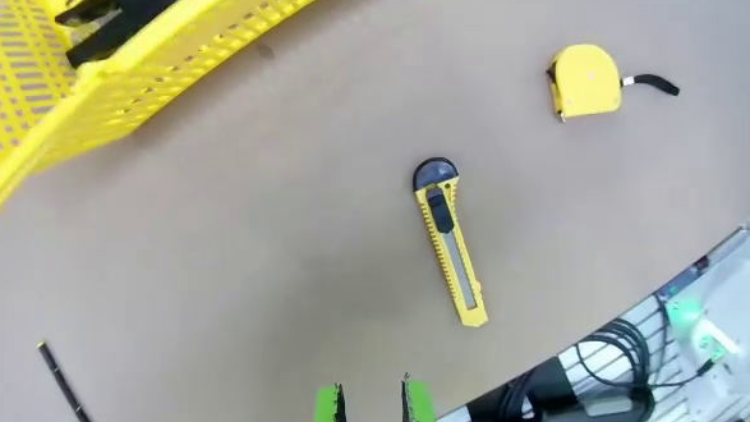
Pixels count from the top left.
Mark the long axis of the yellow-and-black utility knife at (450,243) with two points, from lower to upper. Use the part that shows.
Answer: (474,327) and (423,160)
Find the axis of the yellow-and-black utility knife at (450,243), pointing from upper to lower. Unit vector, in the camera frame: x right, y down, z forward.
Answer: x=0.33, y=0.92, z=0.19
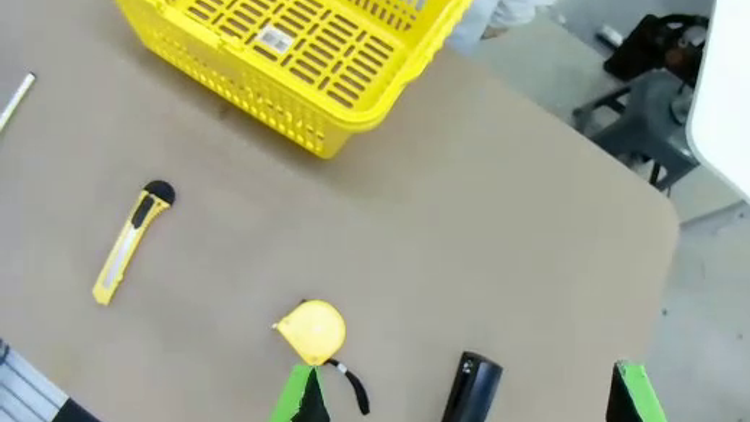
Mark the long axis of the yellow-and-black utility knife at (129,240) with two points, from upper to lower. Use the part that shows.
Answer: (163,180) and (97,301)
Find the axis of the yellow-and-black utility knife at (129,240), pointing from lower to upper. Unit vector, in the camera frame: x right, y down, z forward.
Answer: x=0.45, y=-0.85, z=0.28
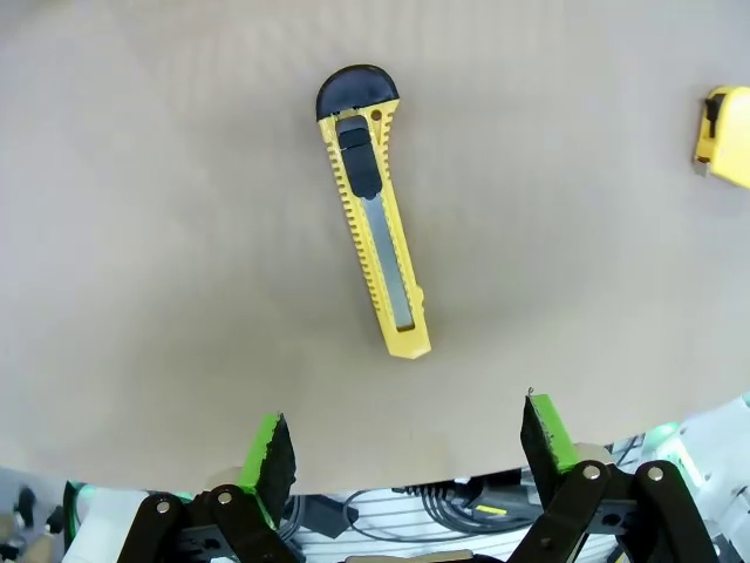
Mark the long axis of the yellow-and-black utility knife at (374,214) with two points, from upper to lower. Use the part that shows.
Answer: (339,68) and (408,359)
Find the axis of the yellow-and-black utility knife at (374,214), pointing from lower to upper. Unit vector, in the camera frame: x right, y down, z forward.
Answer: x=-0.22, y=-0.90, z=-0.38
